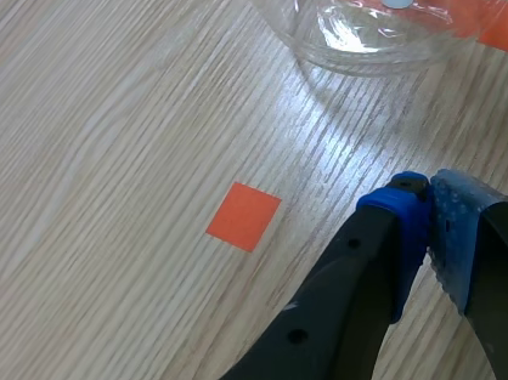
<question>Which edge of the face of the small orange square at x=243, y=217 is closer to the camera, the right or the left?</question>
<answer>the right edge</answer>
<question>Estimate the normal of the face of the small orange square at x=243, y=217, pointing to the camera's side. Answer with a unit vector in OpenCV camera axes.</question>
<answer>x=-0.45, y=-0.33, z=-0.83</answer>
